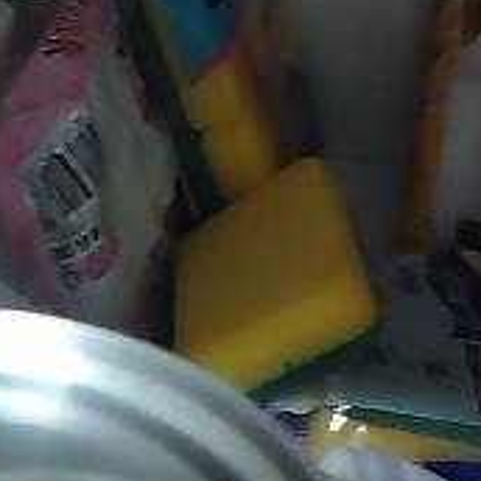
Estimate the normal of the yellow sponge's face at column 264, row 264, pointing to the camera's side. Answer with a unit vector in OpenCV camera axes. x=-0.45, y=-0.75, z=-0.48
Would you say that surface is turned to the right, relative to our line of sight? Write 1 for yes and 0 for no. 0
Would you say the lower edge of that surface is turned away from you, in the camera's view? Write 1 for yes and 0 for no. 0
